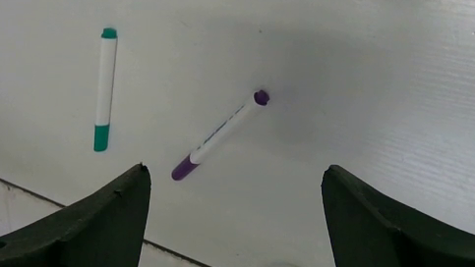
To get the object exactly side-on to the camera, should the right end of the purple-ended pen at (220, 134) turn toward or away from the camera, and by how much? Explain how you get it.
Ends: right (266, 92); left (172, 178)
Axis, left to right (right, down, forward): x=0.66, y=-0.59, z=-0.47
Result: Turn it 31° away from the camera
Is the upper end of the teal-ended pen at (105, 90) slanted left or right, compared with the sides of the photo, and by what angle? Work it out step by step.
Ends: upper (109, 27); lower (100, 151)
Result: 4° right
